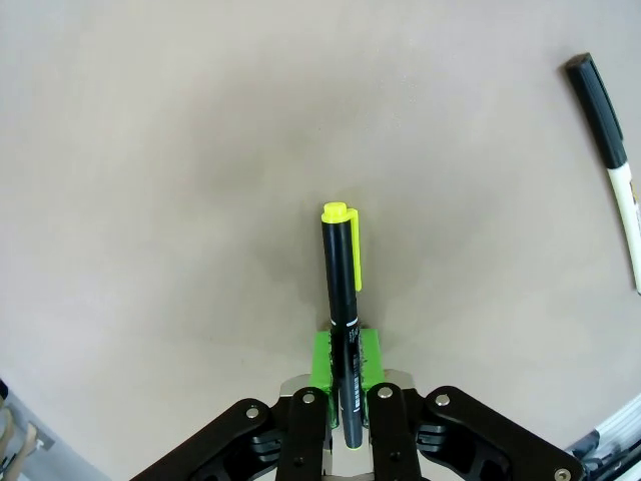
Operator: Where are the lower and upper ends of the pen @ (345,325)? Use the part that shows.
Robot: (351,448) and (338,202)
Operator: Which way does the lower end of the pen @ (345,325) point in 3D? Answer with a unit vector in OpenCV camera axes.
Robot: (0.07, 0.98, 0.19)
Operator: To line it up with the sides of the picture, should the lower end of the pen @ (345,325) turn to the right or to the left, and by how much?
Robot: Turn it to the left by 3°.
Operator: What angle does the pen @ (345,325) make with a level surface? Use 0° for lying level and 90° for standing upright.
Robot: 10°.
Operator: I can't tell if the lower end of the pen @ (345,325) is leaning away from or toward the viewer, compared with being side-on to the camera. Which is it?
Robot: Away from the viewer.
